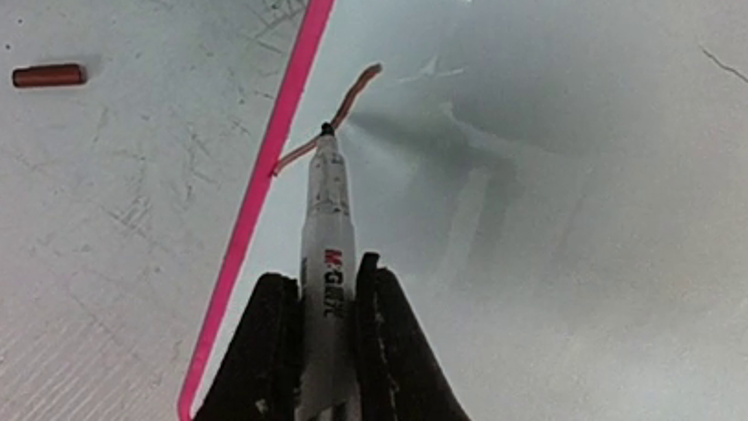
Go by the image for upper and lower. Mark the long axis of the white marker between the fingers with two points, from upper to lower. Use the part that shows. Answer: column 328, row 125 and column 328, row 420
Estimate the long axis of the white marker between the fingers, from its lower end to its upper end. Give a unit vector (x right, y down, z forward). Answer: x=-0.06, y=-0.64, z=0.76
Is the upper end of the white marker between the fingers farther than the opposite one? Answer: yes
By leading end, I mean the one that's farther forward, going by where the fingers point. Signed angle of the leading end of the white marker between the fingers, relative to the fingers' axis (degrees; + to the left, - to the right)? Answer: 0
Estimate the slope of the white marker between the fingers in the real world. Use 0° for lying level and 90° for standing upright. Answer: 33 degrees
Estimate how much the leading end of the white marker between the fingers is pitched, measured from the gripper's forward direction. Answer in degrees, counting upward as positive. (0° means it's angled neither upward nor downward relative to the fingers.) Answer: -7
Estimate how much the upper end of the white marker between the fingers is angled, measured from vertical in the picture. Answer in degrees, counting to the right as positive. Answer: 0
